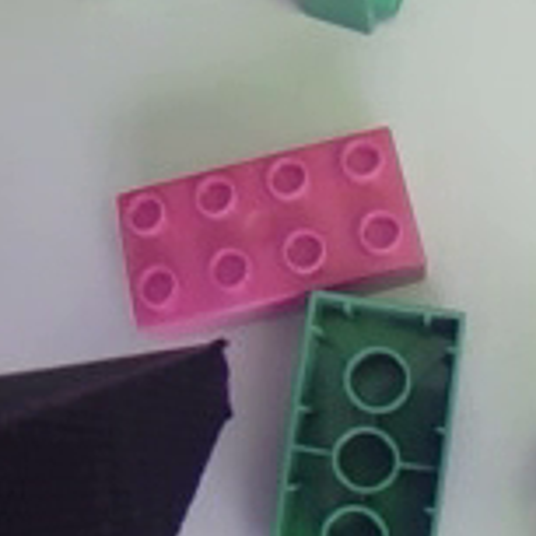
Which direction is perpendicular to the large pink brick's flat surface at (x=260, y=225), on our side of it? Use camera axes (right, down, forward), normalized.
x=-0.19, y=-0.24, z=-0.95
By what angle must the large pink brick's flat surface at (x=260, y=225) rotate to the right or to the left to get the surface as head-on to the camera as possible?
Turn it 12° to the right
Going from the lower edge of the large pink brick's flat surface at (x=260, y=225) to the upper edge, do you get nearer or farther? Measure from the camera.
Farther
